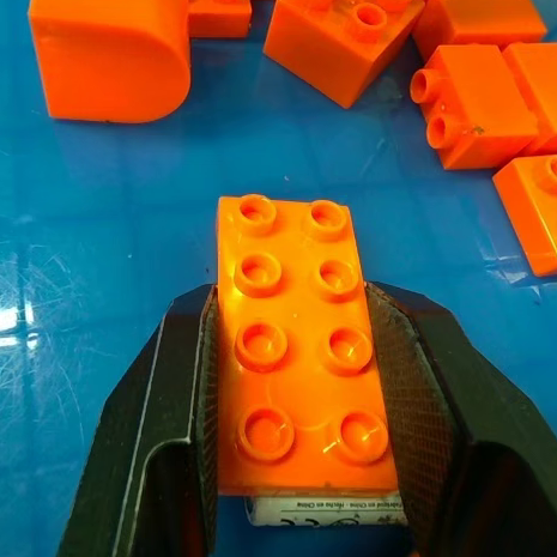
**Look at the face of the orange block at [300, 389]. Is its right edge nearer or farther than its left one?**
farther

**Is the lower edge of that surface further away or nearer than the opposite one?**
nearer

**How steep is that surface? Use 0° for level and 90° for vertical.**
10°

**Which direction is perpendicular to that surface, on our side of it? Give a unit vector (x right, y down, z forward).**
[0.18, -0.50, -0.84]

